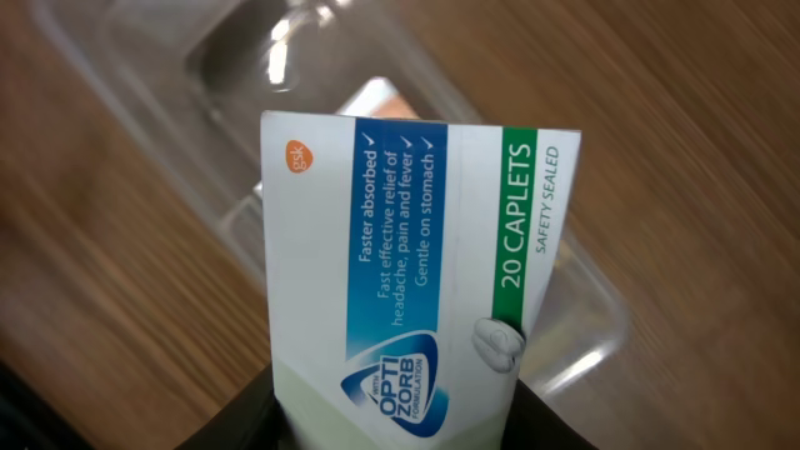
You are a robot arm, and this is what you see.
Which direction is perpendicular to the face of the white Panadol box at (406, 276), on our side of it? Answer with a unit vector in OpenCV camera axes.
x=-0.05, y=0.13, z=-0.99
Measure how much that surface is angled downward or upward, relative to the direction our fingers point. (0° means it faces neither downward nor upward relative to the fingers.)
17° up
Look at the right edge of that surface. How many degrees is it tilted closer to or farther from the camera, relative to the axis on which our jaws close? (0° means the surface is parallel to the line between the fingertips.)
3° closer
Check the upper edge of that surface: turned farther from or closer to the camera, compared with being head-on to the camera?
Closer
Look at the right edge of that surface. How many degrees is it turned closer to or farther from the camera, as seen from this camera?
2° closer
